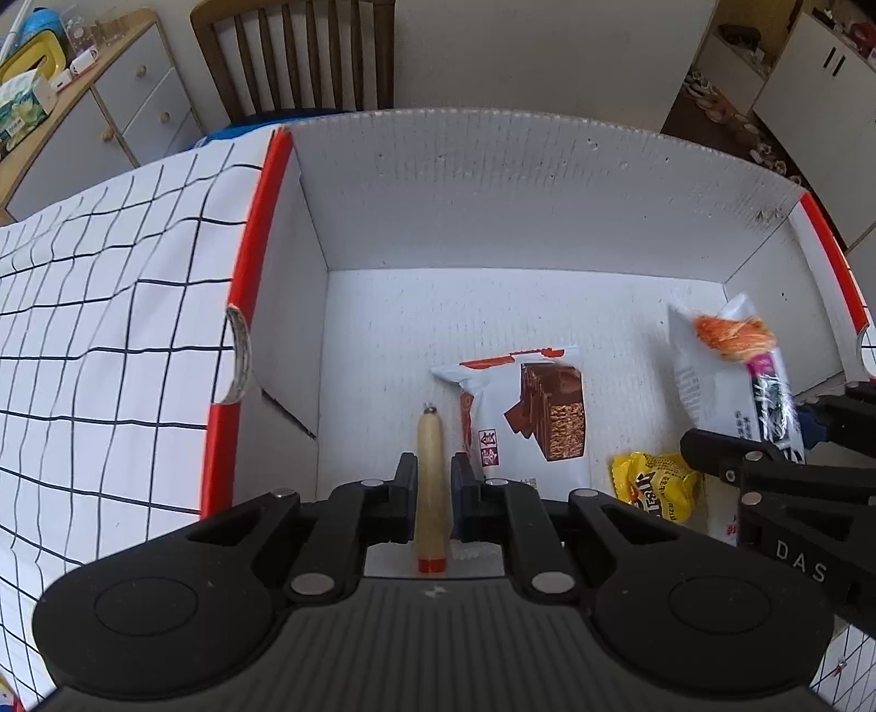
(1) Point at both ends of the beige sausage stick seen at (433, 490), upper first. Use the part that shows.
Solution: (431, 404) and (435, 576)
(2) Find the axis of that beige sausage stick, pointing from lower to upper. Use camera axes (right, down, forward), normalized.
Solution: (-0.03, -0.86, 0.50)
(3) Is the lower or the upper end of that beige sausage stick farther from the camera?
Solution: upper
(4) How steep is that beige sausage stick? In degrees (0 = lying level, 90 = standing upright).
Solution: 8 degrees
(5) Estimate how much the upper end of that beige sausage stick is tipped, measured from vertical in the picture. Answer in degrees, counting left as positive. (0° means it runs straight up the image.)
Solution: 1
